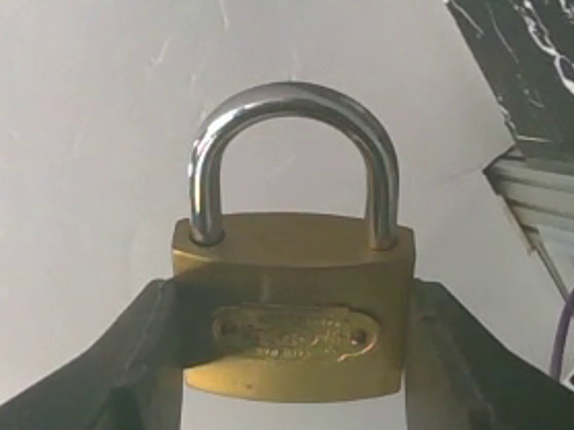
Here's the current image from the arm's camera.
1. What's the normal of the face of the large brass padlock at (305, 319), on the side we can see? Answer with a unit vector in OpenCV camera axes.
(-0.04, 0.45, -0.89)
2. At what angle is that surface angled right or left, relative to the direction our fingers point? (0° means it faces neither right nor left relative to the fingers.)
2 degrees left
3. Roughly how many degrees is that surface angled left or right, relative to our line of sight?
1 degree left
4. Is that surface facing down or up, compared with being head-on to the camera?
Down
